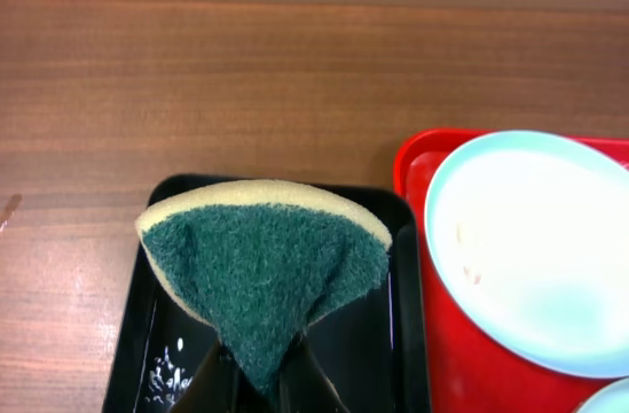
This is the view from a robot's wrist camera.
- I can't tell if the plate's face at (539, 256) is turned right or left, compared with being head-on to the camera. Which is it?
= right
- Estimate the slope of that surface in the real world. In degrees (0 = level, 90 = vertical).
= 2 deg
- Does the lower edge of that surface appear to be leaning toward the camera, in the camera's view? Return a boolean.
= true
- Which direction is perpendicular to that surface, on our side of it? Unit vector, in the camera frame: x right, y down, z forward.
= (0.11, -0.39, -0.92)
